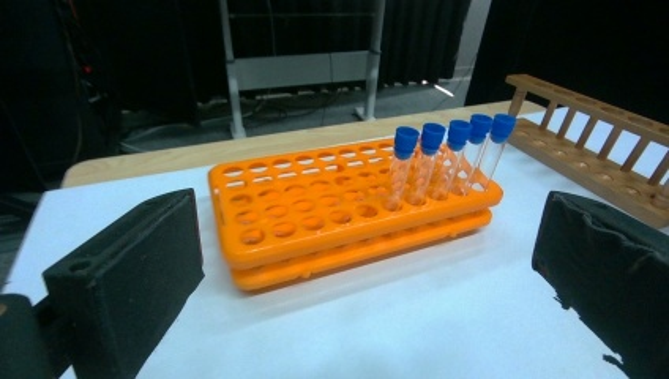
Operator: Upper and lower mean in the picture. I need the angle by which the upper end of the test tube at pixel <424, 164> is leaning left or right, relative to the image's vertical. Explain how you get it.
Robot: Ends: upper <435, 123>; lower <414, 204>
Result: 14° right
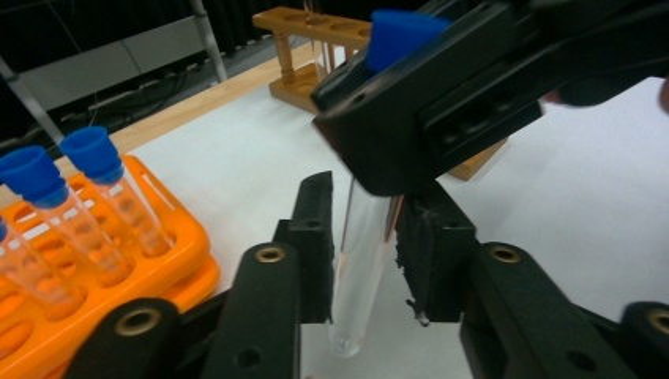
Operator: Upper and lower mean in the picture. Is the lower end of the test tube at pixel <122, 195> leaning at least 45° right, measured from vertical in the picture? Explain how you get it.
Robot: Ends: lower <164, 253>; upper <76, 131>
Result: no
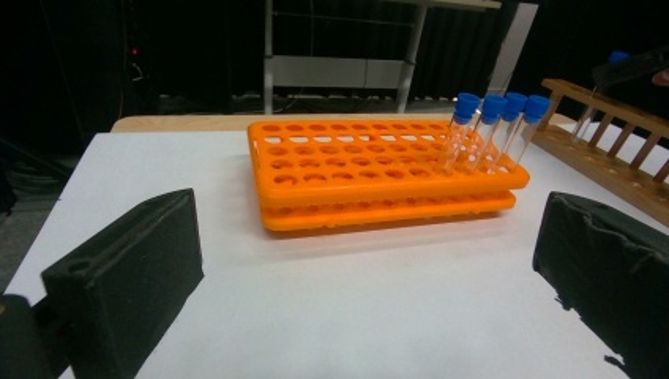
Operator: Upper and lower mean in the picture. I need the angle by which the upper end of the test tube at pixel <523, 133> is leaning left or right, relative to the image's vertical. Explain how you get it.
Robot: Ends: upper <541, 96>; lower <507, 168>
Result: 25° right
